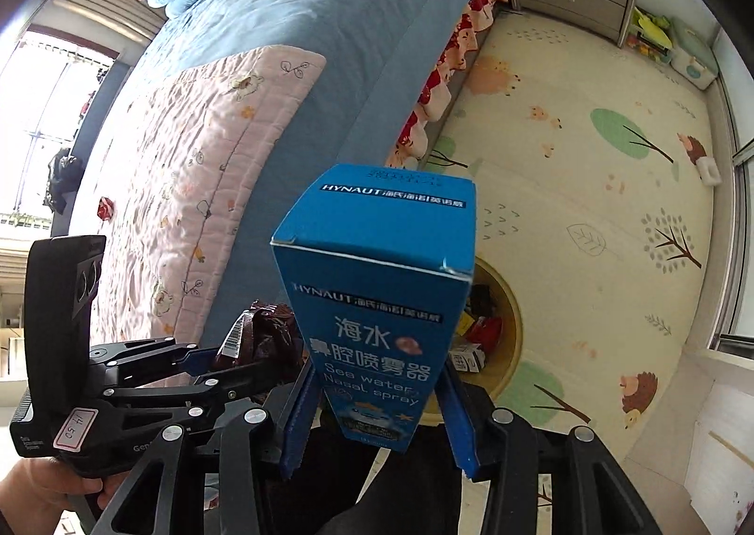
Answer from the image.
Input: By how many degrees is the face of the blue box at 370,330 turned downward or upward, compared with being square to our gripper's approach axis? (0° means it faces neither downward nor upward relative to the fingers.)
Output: 30 degrees downward
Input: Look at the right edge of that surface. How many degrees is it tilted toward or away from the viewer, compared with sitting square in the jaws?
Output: 15 degrees toward the viewer
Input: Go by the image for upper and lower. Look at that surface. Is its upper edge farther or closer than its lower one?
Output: closer
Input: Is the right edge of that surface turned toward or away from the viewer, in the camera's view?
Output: toward the viewer
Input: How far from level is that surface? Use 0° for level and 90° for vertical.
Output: 44 degrees
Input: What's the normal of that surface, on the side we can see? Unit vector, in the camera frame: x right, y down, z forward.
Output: [-0.25, 0.62, -0.74]
